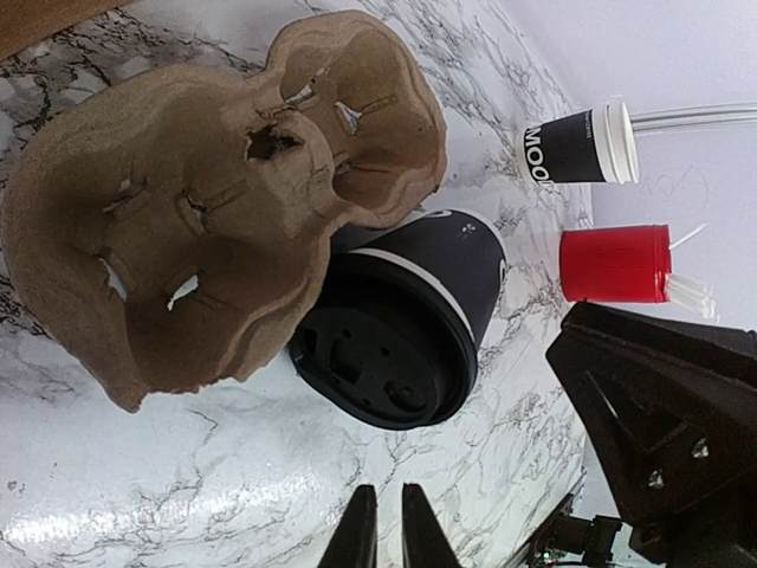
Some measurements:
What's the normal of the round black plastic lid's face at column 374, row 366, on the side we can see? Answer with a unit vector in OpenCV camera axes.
(-0.45, 0.48, -0.75)

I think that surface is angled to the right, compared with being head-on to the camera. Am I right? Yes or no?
No.

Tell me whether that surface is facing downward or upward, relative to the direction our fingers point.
Down.

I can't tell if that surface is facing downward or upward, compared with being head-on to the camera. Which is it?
Down.

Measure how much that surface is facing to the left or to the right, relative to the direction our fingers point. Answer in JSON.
{"direction": "left", "degrees": 26}

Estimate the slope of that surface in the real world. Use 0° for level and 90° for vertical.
80°.

